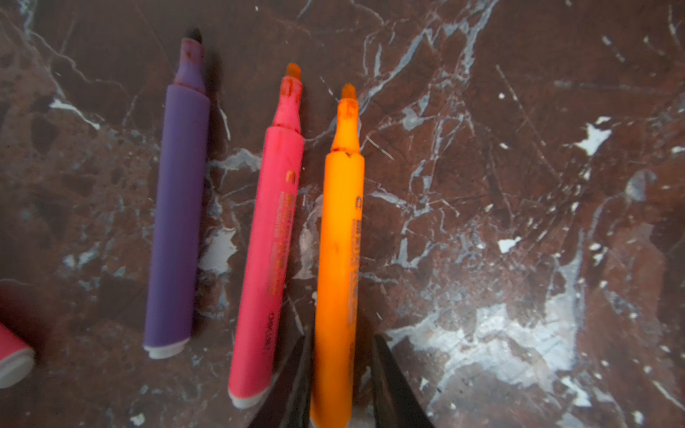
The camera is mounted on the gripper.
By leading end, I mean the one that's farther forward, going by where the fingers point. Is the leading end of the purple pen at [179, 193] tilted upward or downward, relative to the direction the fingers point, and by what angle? up by 63 degrees
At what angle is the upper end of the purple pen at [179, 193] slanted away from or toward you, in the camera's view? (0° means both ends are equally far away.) away by 2 degrees
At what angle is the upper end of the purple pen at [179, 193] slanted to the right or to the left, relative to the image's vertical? right by 5 degrees
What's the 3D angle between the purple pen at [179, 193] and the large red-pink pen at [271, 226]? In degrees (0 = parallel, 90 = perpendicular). 5 degrees
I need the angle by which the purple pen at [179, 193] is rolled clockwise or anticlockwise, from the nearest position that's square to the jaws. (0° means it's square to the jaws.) clockwise by 5 degrees
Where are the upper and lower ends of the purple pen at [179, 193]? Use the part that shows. [193, 28] and [166, 357]
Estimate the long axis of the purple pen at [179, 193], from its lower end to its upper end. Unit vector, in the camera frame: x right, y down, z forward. [0.08, -1.00, 0.01]
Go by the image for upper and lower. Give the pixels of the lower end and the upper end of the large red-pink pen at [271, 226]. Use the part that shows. [242, 408] and [296, 65]
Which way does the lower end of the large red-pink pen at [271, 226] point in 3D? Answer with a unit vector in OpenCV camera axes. [-0.16, 0.99, -0.01]
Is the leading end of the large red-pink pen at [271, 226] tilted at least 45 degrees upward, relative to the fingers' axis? yes
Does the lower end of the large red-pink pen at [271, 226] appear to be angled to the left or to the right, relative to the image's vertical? left
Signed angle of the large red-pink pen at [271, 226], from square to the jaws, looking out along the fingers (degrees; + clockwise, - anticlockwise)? 11
